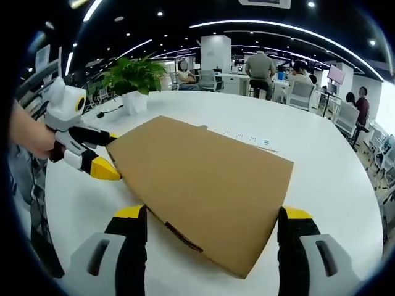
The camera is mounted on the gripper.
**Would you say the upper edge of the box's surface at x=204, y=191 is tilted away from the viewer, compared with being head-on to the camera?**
yep

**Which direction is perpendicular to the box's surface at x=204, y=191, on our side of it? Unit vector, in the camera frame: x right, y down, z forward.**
[-0.10, -0.80, -0.59]

